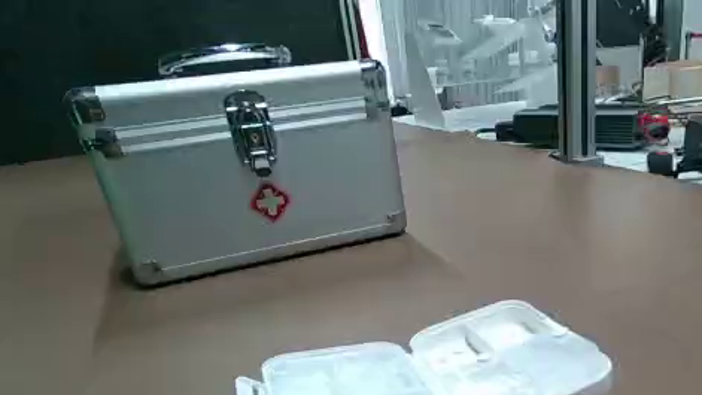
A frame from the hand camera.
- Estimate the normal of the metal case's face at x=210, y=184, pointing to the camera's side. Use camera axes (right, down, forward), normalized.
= (0.23, 0.16, -0.96)
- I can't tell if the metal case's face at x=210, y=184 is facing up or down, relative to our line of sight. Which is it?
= Down.
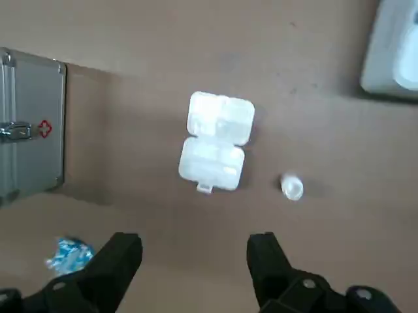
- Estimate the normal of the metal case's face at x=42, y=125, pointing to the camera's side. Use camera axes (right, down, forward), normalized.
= (0.97, 0.19, -0.14)
